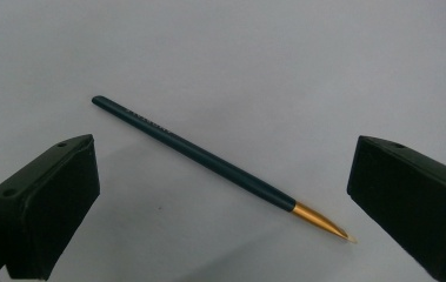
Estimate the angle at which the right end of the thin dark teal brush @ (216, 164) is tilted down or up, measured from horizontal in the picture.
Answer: down by 29°
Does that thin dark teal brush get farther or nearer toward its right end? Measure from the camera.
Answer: farther
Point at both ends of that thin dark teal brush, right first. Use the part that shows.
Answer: (354, 240) and (93, 97)
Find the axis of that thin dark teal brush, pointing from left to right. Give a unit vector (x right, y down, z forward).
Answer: (0.85, 0.48, 0.19)
